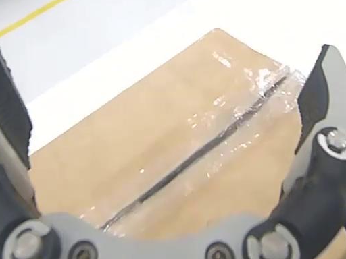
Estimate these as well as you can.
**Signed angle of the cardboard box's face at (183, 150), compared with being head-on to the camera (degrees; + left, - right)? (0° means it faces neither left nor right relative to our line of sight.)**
17

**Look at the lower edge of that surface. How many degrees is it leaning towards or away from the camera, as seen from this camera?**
31° towards

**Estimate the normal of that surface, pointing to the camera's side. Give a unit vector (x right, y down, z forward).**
x=-0.27, y=-0.54, z=-0.79

